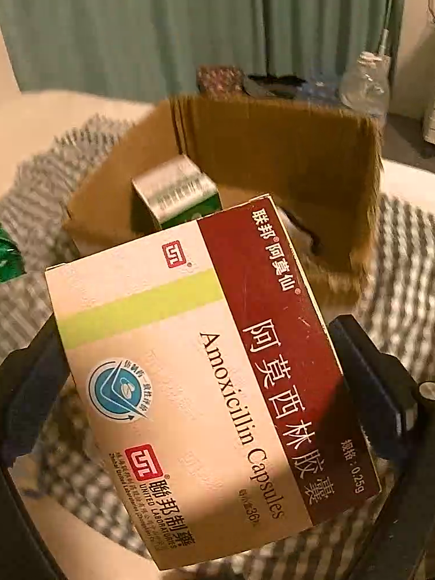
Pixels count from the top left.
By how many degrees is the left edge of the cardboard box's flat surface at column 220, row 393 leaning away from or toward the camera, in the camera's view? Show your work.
Normal (right, down, forward): [-0.01, -0.16, -0.99]
Result: 0°
